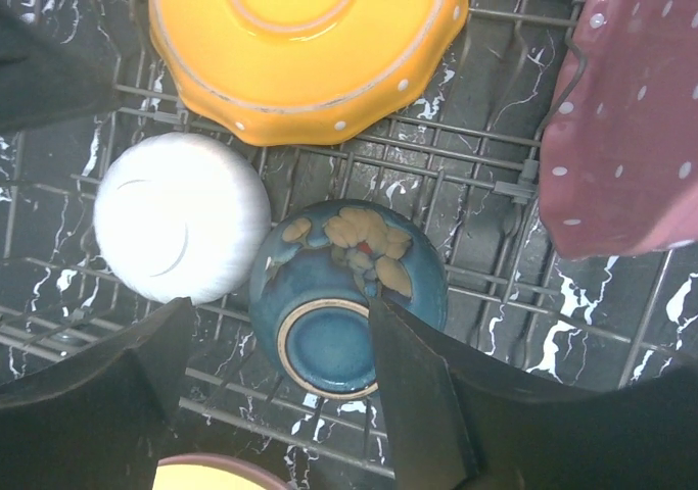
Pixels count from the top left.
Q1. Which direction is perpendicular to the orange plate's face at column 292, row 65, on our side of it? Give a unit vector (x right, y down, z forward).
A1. (-0.04, -0.04, -1.00)

